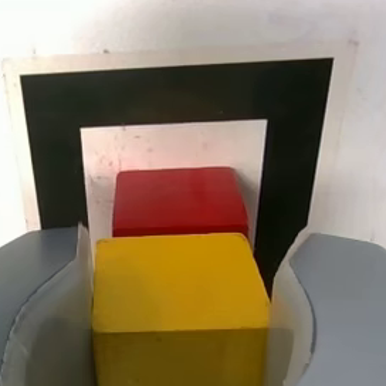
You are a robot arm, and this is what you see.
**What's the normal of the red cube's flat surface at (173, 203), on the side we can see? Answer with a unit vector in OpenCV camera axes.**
[0.01, -0.88, -0.48]

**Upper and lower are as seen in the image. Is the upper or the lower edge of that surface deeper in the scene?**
upper

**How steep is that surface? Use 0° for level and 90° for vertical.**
87 degrees

